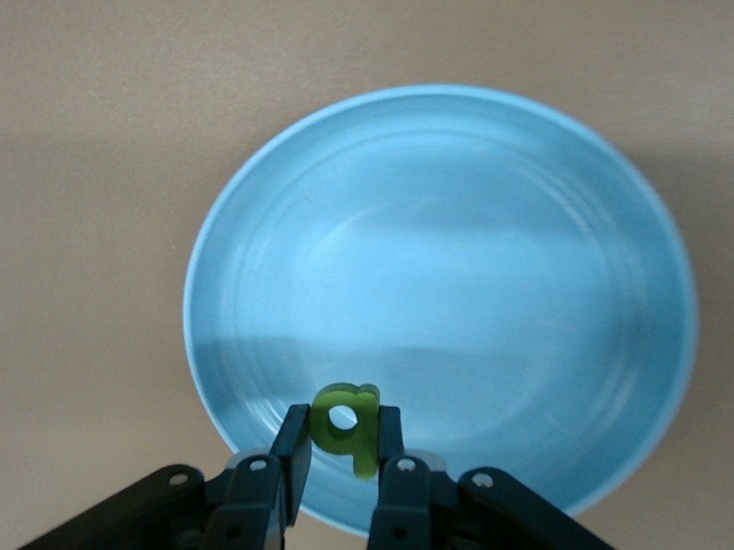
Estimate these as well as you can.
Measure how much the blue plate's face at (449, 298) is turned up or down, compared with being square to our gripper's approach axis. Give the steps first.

Normal (right, down, forward): [-0.11, 0.29, -0.95]
Fingers: [0.01, -0.08, 1.00]
Result: 12° down.

